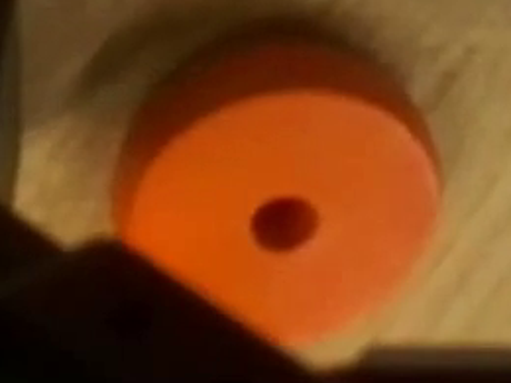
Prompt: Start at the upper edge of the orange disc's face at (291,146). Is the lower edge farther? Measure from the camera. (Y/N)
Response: Y

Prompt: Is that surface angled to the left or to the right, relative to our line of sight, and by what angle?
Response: 13 degrees to the right

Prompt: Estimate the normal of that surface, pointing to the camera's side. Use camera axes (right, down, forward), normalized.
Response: (0.16, 0.56, -0.82)

